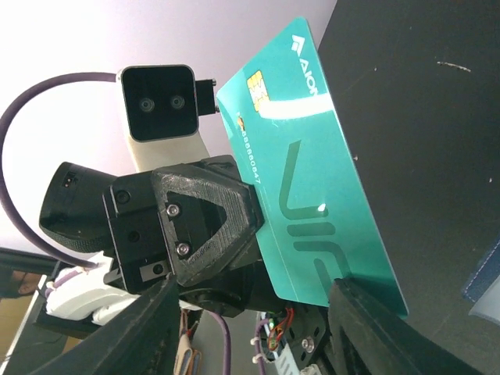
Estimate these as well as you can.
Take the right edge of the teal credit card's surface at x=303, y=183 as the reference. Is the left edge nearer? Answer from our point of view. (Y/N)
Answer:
N
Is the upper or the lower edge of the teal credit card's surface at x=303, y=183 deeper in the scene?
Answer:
the lower edge
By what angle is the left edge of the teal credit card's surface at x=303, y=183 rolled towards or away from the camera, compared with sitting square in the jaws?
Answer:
away from the camera by 48 deg
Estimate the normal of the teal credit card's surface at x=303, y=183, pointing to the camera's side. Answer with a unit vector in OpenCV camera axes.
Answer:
[-0.75, 0.28, -0.59]
